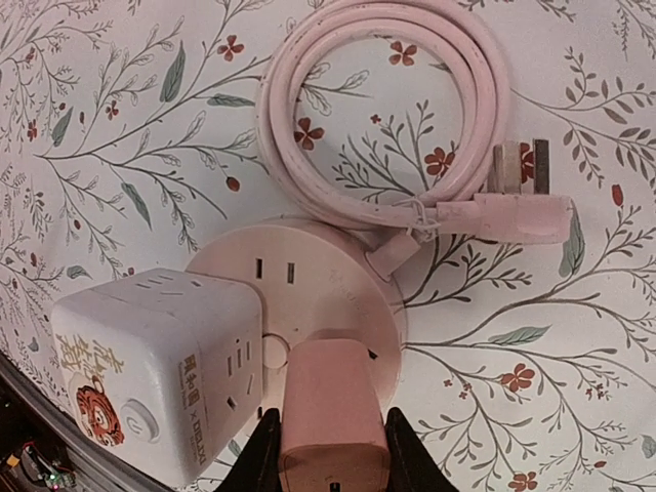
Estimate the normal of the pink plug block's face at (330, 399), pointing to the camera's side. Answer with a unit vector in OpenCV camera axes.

[0.01, -0.96, -0.28]

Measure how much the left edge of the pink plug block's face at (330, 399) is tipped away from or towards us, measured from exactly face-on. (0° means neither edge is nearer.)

Towards us by 1°

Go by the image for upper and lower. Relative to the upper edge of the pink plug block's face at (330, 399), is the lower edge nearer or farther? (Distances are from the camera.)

Nearer

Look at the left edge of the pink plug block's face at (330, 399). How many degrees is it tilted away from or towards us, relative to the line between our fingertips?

Towards us by 2°

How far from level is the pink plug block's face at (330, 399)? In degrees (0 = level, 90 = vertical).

83°

